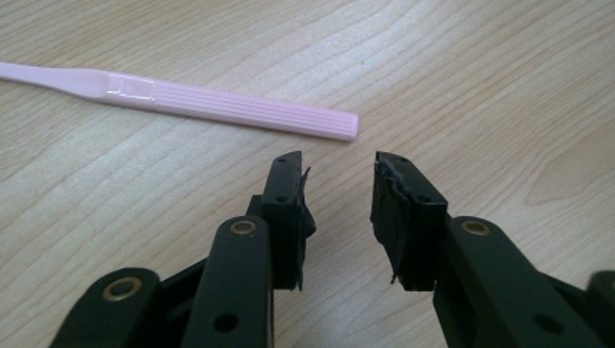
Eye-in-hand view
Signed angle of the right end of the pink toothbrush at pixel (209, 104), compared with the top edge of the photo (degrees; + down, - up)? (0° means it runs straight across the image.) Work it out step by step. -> Ends: right (358, 129); left (0, 69)
Result: 9
